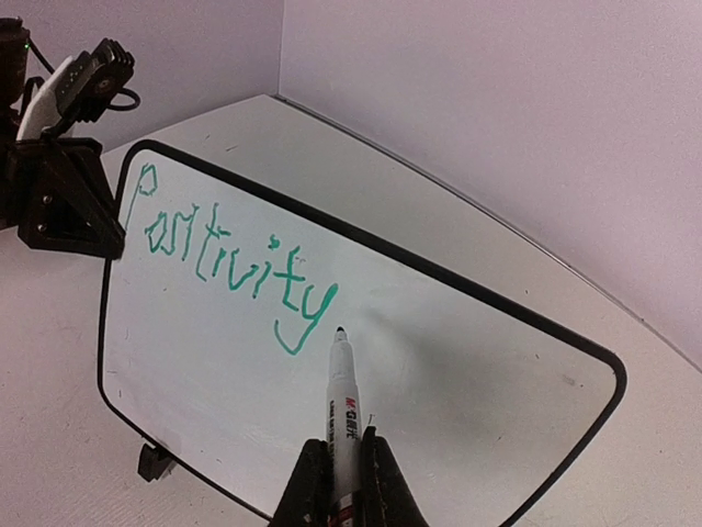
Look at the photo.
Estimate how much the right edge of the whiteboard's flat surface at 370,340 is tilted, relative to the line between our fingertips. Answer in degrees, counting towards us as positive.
17

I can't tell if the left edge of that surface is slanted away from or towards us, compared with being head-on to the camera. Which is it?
Away from us

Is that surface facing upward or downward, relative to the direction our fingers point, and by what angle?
Upward by 15 degrees

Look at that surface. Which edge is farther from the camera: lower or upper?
The lower edge

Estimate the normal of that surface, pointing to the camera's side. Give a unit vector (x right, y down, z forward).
x=-0.27, y=0.18, z=-0.95

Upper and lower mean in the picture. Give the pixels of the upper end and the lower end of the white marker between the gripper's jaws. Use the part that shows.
341,327 and 347,526

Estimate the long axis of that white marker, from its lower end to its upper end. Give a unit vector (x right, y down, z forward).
x=-0.04, y=-0.30, z=0.95

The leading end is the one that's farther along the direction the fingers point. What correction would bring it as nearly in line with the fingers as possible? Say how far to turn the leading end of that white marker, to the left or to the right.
Turn it to the right by 1 degree

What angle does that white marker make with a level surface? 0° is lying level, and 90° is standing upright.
29 degrees

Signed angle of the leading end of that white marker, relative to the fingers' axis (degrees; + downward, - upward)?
9

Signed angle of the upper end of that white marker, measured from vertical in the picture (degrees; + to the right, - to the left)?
-2

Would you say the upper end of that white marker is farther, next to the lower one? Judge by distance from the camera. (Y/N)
Y

